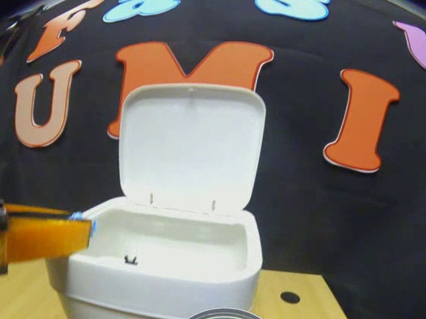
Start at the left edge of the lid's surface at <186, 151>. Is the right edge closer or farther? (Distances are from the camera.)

closer

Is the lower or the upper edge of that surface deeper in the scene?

the lower edge

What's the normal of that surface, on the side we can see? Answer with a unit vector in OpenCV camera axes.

[-0.07, 0.20, -0.98]

